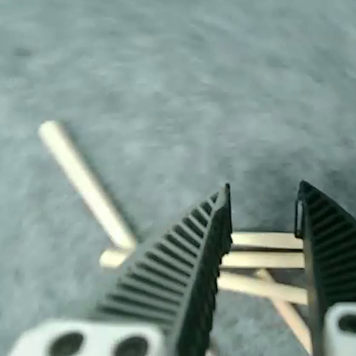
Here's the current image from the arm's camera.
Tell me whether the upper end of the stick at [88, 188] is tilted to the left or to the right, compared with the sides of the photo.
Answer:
left
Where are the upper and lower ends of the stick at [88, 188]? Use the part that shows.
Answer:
[45, 122] and [129, 250]
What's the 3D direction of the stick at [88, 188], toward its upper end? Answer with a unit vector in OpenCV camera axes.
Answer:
[-0.53, -0.84, 0.06]
